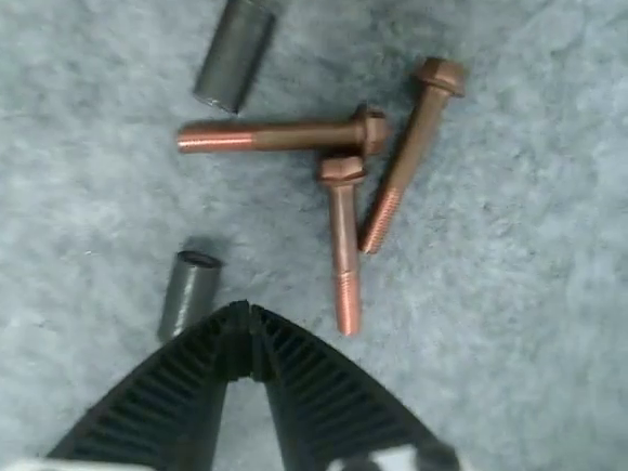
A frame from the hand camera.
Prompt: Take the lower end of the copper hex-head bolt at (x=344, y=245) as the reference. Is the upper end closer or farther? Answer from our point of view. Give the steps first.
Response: Ends: upper (x=339, y=157); lower (x=350, y=335)
Axis, lower to upper (right, down, forward): x=-0.07, y=-0.93, z=-0.37
Result: closer

